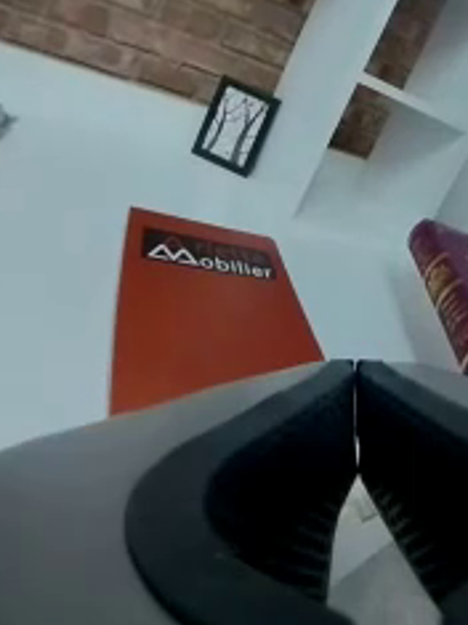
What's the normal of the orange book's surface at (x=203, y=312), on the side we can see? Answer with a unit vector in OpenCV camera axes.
(0.32, -0.70, -0.64)
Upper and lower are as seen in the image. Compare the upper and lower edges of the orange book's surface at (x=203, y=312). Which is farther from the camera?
the upper edge
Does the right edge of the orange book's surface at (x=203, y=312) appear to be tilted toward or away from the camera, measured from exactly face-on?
away from the camera
